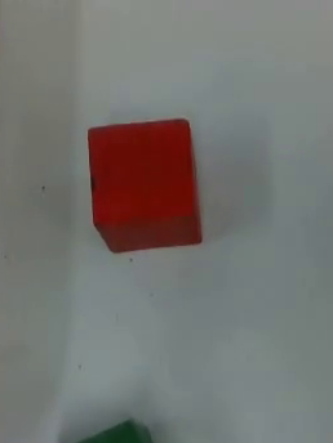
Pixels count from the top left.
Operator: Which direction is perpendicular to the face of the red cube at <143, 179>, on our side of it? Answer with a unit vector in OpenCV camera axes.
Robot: [-0.12, -0.33, -0.94]
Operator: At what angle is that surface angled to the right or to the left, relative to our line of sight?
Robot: Left by 9 degrees.
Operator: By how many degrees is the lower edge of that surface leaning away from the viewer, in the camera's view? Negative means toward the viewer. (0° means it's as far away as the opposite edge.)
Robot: -22
